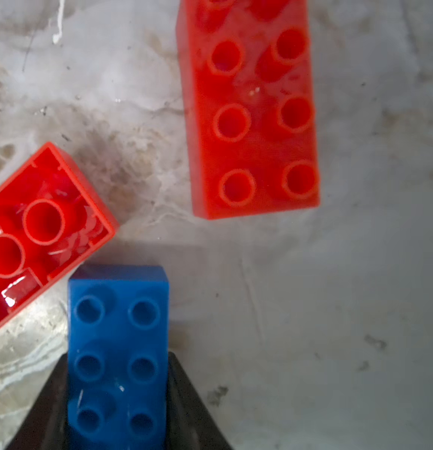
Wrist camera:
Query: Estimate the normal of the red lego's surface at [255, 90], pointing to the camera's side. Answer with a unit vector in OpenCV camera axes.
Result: [0.24, 0.05, -0.97]
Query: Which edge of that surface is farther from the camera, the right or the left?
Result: Right
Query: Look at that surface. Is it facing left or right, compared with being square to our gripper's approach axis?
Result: Left
